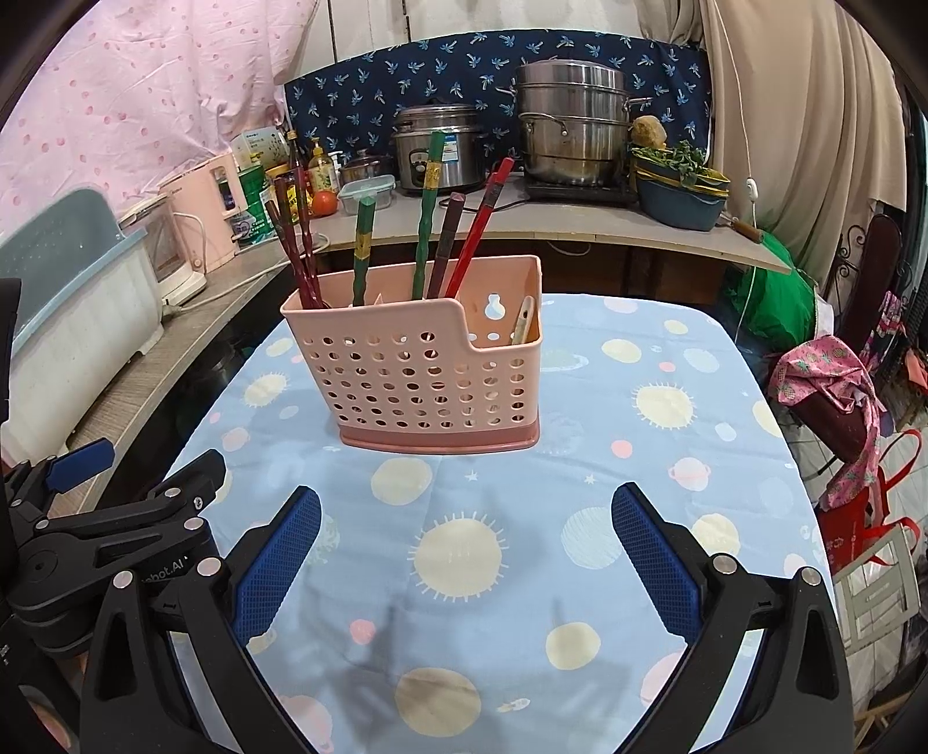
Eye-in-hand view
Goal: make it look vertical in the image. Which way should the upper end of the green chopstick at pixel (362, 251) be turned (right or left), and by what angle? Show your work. Ends: upper (368, 196); lower (358, 306)
Result: turn it left by 5°
